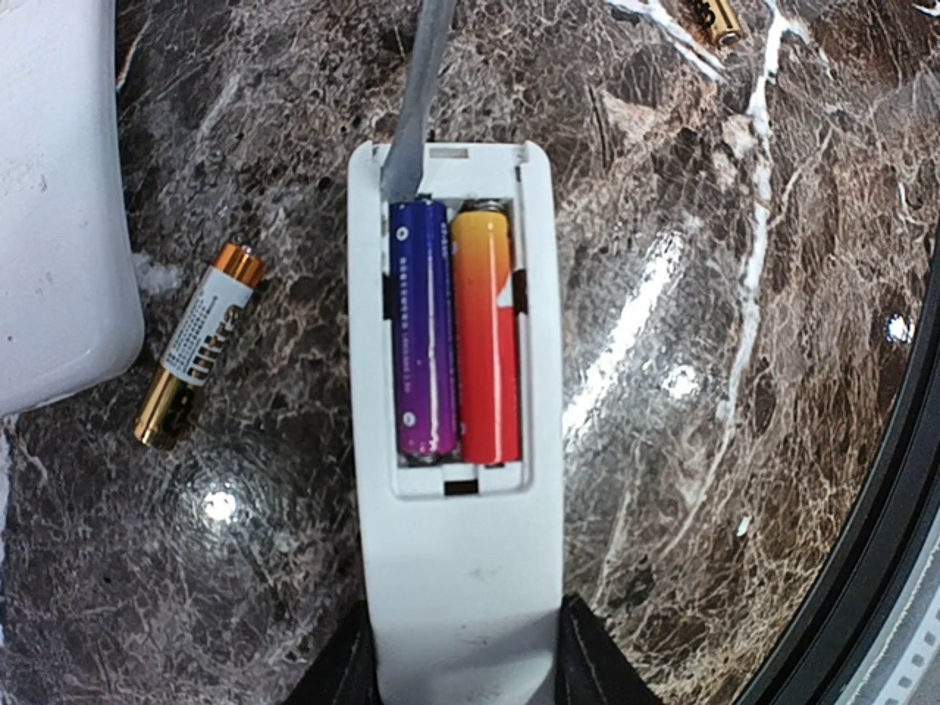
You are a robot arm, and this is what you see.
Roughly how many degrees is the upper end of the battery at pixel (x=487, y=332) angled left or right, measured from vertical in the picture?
3° left
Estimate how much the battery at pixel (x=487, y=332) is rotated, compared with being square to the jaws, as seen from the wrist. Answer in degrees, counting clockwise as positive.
-2
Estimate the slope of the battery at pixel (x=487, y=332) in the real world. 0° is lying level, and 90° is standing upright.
1°
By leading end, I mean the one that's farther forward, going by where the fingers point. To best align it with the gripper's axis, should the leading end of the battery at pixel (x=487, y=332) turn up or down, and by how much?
turn it 66° down
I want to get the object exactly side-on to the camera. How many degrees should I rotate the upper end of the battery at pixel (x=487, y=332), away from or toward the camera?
turn it 2° toward the camera
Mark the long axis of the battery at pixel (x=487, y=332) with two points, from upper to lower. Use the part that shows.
(x=480, y=202) and (x=492, y=463)
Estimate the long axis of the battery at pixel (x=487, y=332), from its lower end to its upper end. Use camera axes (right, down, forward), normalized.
[-0.04, -1.00, 0.00]
